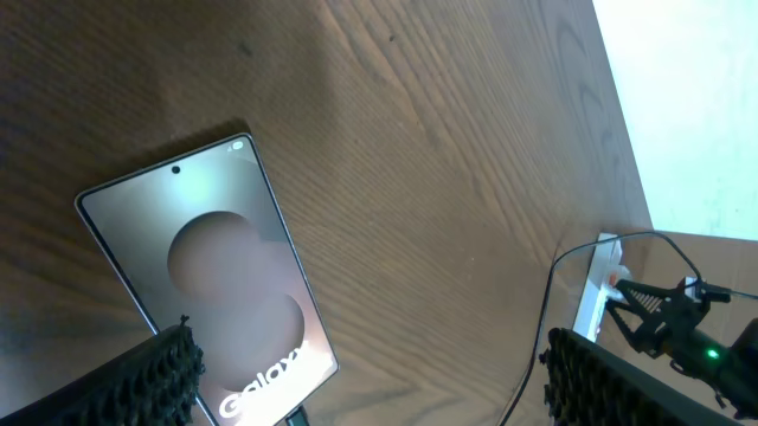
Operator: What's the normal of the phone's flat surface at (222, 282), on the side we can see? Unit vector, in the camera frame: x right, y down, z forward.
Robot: [0.69, 0.14, -0.71]
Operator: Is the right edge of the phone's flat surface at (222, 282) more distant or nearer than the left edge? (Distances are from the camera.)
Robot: more distant
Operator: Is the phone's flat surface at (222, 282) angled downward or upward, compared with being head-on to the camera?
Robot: down
